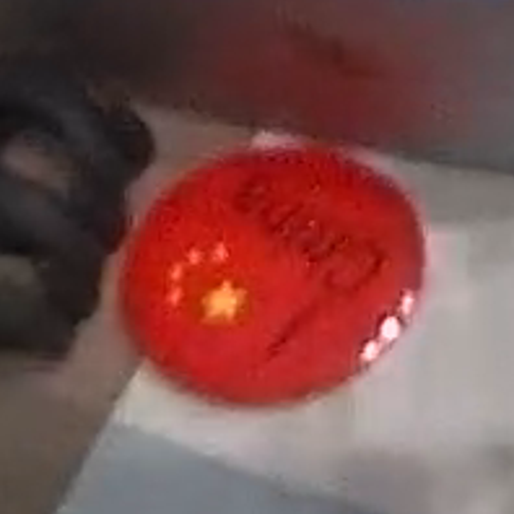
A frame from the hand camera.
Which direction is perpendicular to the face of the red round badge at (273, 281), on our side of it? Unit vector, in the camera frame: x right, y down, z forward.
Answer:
(-0.23, -0.33, -0.91)
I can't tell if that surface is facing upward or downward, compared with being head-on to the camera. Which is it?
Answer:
Up
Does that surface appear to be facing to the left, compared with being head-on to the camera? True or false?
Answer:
True
